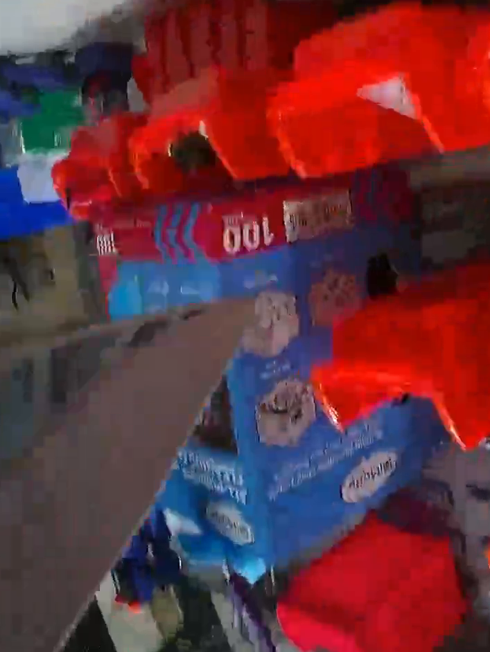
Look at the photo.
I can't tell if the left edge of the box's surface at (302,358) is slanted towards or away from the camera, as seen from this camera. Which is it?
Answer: towards
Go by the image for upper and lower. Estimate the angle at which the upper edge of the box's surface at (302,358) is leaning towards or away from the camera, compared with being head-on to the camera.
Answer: towards by 8°
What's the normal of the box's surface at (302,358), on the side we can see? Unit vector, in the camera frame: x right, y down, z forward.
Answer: x=0.55, y=0.09, z=-0.83
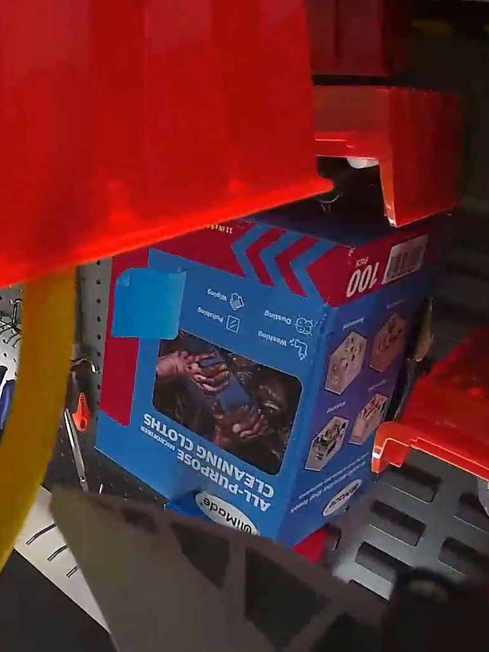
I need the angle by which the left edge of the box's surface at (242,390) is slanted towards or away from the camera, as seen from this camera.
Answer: away by 36°
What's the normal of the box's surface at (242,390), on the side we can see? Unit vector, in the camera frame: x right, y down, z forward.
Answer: x=-0.55, y=0.24, z=-0.80
